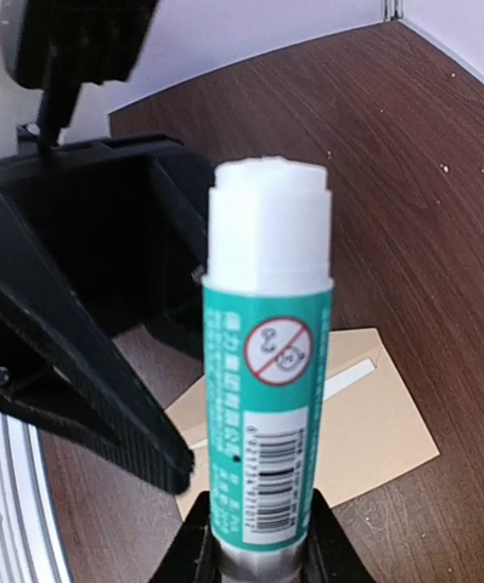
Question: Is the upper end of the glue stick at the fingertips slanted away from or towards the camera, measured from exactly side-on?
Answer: Towards.

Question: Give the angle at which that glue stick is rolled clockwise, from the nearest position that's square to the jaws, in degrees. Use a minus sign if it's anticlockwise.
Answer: 2

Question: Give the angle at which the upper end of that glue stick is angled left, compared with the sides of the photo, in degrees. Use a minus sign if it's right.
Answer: -1

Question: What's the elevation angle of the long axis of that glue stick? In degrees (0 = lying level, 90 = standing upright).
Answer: 39°.

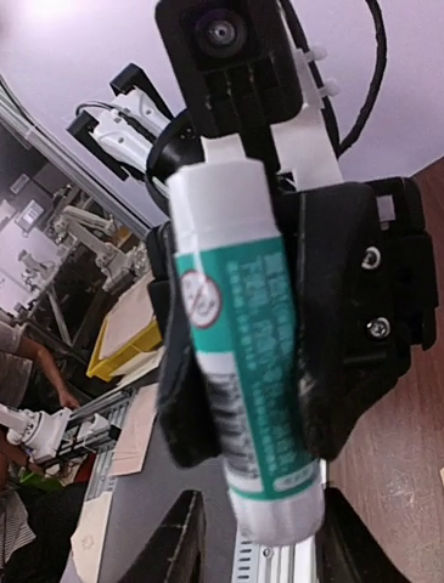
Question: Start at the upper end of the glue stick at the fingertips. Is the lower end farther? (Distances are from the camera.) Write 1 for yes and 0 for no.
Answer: 1

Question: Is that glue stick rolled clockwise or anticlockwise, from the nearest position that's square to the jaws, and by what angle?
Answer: 9° anticlockwise.

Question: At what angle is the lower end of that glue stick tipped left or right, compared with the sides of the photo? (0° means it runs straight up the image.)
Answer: 10° right.

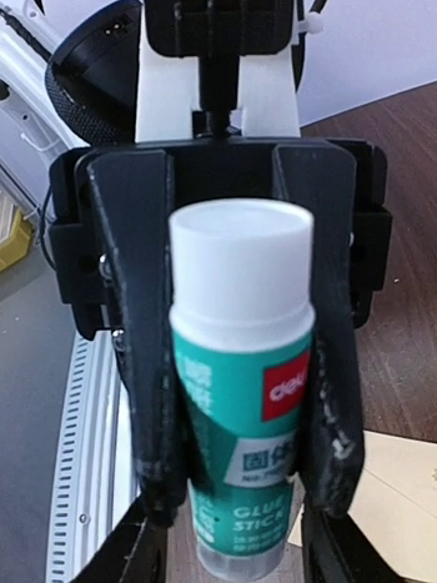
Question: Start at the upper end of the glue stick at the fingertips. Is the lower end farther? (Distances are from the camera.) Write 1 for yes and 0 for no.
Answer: 1

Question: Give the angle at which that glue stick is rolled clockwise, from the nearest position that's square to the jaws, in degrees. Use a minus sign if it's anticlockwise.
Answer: 0

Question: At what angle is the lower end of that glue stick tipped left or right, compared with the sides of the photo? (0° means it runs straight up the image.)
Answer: 0°.

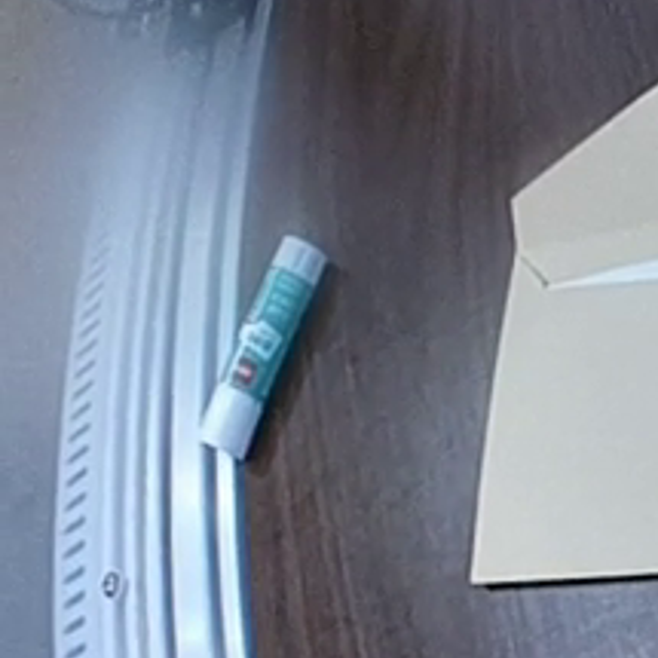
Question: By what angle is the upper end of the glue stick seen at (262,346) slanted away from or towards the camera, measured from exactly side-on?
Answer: 7° away.

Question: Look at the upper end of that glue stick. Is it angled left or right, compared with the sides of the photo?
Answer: Right.

